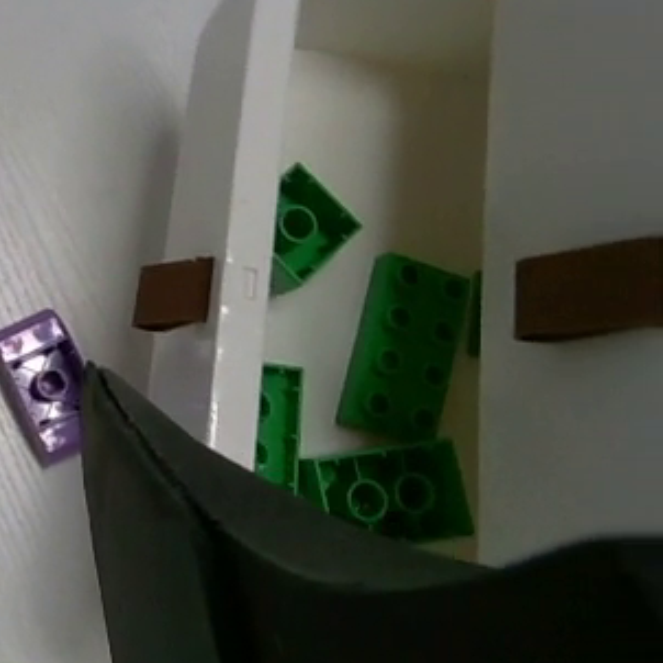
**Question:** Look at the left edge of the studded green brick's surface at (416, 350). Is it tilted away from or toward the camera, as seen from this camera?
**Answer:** Toward

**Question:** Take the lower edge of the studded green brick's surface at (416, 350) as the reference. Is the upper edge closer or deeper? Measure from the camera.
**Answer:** Deeper

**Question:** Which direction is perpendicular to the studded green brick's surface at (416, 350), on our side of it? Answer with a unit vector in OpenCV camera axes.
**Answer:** x=0.32, y=-0.26, z=-0.91

